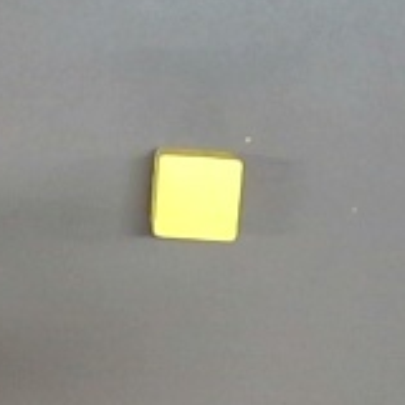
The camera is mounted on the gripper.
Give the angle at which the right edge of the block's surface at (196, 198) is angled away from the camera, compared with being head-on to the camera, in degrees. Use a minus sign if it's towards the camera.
1
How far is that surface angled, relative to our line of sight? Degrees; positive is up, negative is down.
-6
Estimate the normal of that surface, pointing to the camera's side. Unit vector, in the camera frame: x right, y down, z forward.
[0.03, 0.11, -0.99]
